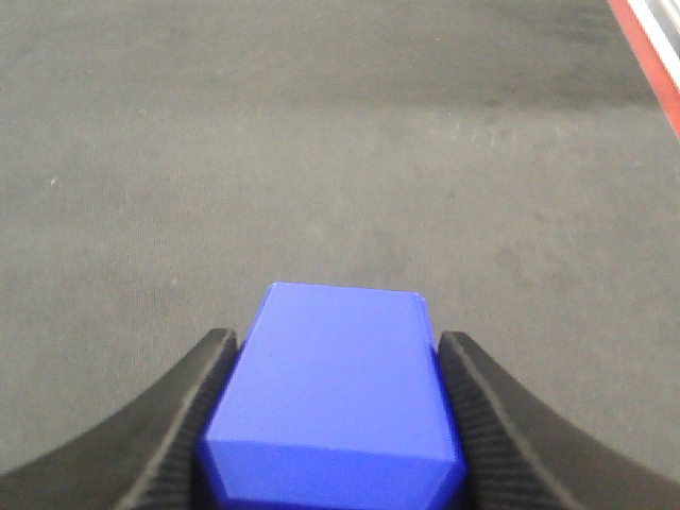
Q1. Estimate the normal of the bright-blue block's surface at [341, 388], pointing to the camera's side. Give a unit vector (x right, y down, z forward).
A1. [0.04, -0.91, -0.42]

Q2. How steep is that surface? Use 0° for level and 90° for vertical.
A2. 28°

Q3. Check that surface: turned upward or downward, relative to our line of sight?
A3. Up

